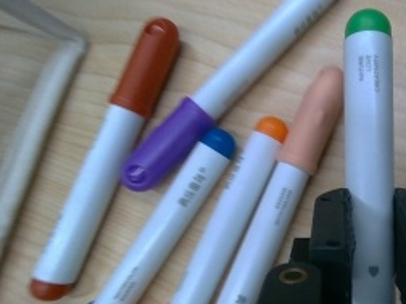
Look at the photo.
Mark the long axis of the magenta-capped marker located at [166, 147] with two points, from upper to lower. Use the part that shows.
[202, 108] and [127, 187]
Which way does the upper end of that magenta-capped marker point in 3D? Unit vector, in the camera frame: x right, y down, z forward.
[0.66, -0.74, -0.16]
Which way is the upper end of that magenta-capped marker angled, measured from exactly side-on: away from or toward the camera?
toward
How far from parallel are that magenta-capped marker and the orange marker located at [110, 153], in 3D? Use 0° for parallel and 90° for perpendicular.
24 degrees
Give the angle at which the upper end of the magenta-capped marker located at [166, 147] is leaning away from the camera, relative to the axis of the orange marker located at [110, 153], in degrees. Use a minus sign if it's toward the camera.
-15
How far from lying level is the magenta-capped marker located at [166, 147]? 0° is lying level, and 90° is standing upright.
2 degrees
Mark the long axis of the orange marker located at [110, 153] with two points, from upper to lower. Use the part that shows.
[169, 20] and [44, 299]
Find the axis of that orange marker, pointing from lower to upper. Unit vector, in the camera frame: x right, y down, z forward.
[0.38, -0.92, 0.08]
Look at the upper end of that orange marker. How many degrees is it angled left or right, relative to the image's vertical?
right by 24 degrees
